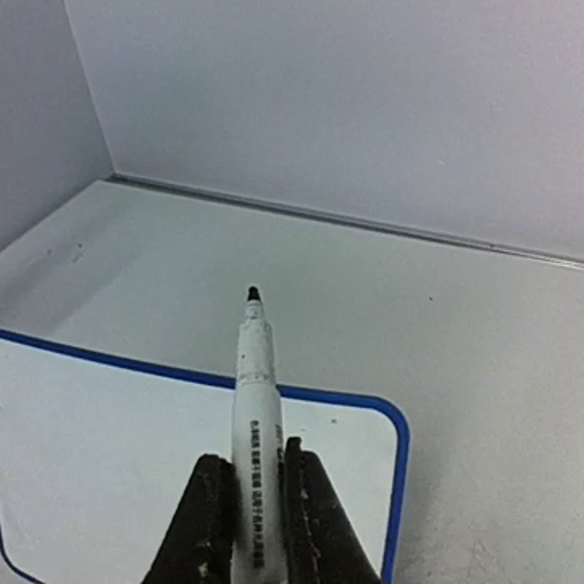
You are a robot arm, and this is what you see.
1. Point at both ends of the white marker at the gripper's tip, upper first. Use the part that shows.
254,286 and 261,583
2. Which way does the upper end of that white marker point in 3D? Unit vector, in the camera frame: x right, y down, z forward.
(-0.07, -0.56, 0.82)
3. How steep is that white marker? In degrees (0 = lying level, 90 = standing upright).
6 degrees
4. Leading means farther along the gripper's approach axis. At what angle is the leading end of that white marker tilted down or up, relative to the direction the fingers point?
2 degrees down
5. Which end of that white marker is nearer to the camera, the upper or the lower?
the lower end
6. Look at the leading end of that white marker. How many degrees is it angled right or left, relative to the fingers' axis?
1 degree left
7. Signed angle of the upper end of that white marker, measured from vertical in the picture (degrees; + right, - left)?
-1
